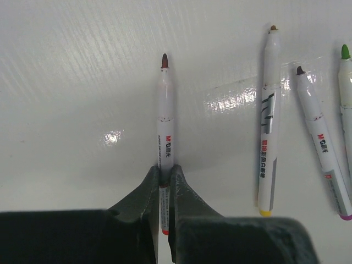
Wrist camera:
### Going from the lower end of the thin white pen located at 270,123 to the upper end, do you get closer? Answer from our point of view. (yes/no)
yes

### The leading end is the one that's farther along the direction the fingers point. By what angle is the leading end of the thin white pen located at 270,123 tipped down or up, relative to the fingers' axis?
up by 68°

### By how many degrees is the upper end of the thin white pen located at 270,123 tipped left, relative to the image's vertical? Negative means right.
-3

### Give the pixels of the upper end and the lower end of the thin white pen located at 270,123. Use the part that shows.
274,25 and 265,216

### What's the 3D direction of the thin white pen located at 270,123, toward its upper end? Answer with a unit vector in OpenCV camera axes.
[-0.15, -0.89, -0.42]

